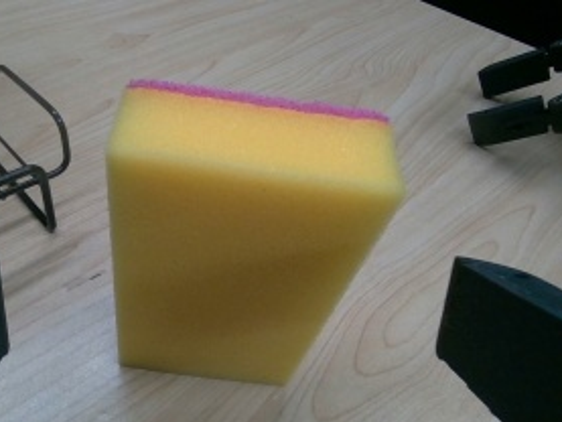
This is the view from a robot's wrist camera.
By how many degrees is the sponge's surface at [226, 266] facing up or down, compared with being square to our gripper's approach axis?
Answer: 30° down
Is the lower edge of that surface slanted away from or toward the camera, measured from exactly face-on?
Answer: Away
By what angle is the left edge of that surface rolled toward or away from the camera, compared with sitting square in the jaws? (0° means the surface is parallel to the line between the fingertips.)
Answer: 6° away
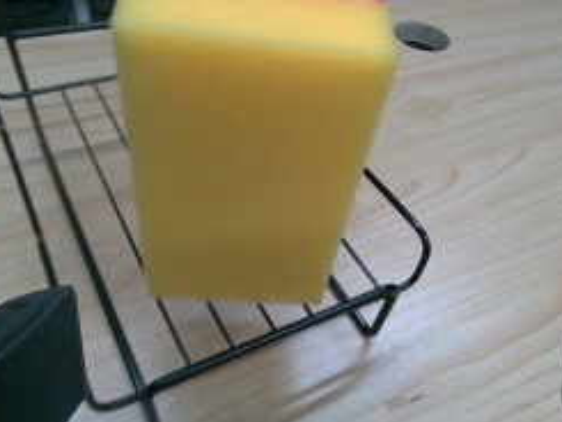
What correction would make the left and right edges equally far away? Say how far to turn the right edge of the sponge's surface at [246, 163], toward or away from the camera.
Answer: Turn it 1° toward the camera
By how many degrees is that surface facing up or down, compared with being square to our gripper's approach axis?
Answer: 33° down
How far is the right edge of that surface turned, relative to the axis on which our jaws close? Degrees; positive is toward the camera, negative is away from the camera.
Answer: -3
